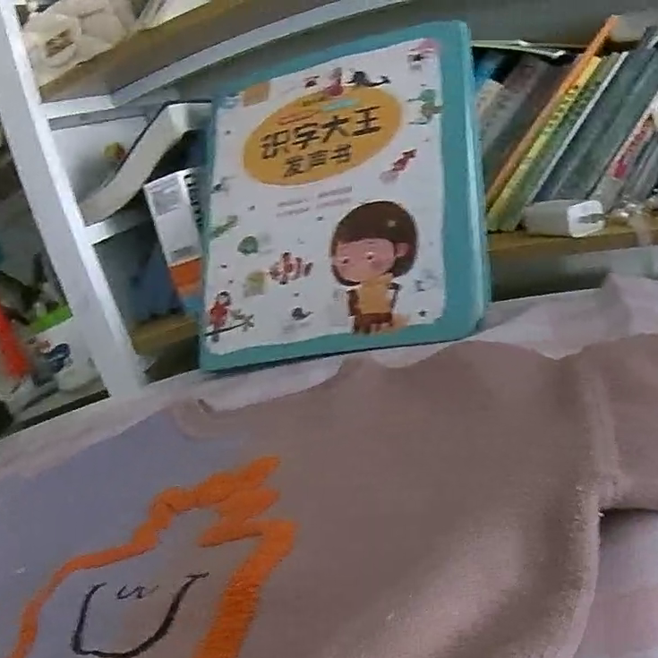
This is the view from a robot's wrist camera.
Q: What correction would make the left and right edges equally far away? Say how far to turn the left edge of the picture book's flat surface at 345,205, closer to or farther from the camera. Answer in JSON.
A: {"turn": "closer", "degrees": 29}
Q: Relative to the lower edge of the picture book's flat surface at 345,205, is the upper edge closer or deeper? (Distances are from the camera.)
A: deeper
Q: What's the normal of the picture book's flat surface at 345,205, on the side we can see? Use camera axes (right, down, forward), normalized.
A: [-0.48, -0.17, -0.86]
